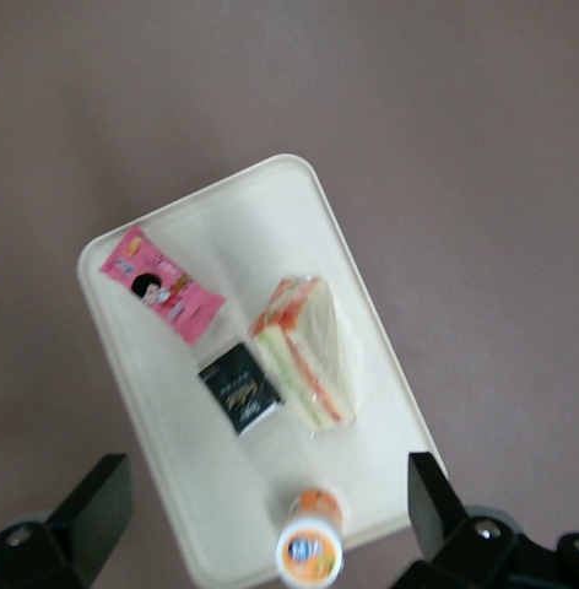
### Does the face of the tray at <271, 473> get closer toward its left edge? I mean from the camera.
no

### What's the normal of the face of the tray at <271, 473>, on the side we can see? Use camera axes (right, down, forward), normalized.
x=-0.13, y=-0.07, z=-0.99

